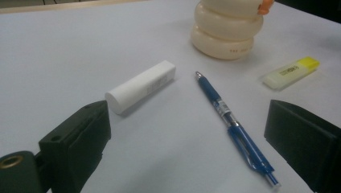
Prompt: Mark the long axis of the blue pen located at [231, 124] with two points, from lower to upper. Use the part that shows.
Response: [275, 188] and [196, 72]

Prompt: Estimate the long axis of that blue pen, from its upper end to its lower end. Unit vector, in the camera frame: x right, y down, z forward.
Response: (0.33, 0.70, -0.63)

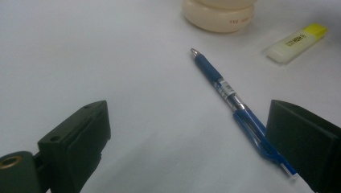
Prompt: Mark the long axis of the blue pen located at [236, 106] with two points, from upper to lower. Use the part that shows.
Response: [192, 47] and [291, 179]

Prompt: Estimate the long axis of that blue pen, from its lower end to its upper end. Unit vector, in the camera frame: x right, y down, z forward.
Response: (-0.38, -0.75, 0.54)

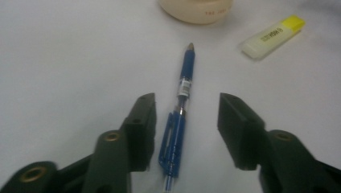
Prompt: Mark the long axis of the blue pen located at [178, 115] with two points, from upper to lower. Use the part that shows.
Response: [193, 43] and [162, 192]

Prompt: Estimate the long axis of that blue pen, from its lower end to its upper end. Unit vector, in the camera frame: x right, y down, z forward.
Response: (0.21, -0.83, 0.52)

